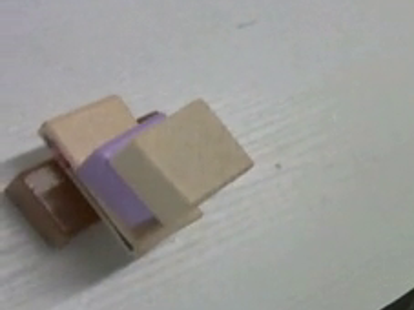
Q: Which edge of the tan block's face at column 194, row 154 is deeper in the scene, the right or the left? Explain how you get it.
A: Normal (right, down, forward): (0.33, -0.26, -0.91)
Result: right
